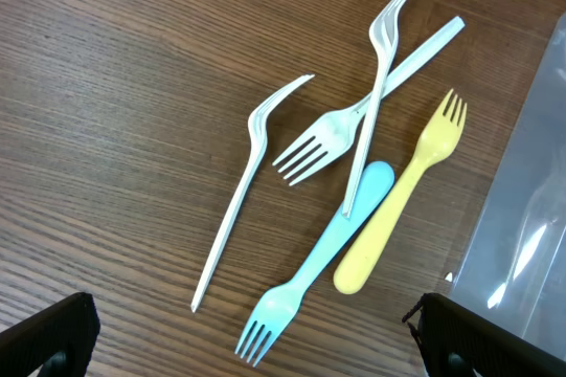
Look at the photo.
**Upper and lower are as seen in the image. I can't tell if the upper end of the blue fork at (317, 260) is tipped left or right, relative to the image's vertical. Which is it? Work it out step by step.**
Ends: upper (392, 168); lower (239, 355)
Result: right

